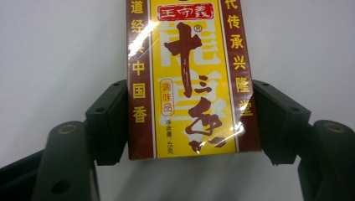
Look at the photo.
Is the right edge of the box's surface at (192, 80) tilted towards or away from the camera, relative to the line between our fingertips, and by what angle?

away from the camera by 1 degree

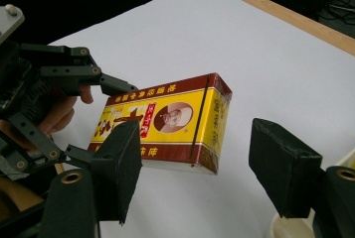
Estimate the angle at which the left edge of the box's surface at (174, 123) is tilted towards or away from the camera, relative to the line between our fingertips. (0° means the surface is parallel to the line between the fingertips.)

away from the camera by 37 degrees

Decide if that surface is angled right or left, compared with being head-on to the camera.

left

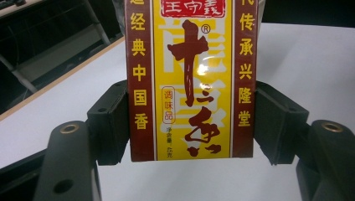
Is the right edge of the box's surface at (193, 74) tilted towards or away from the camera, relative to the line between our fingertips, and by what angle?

away from the camera by 2 degrees

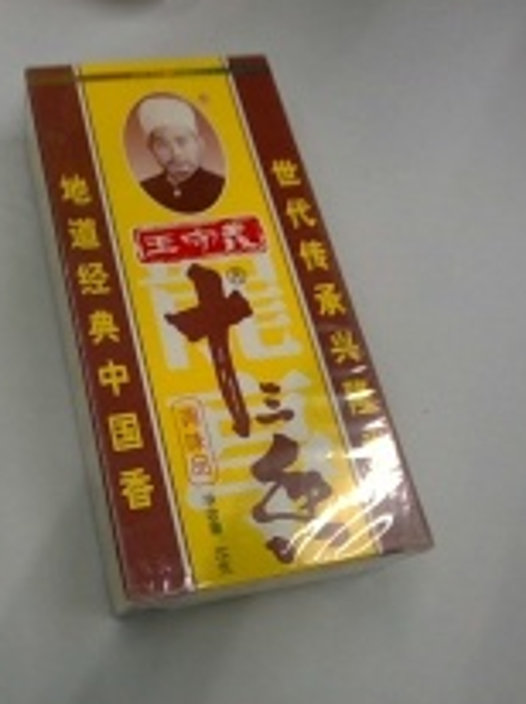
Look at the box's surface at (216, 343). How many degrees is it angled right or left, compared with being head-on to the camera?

right by 15 degrees

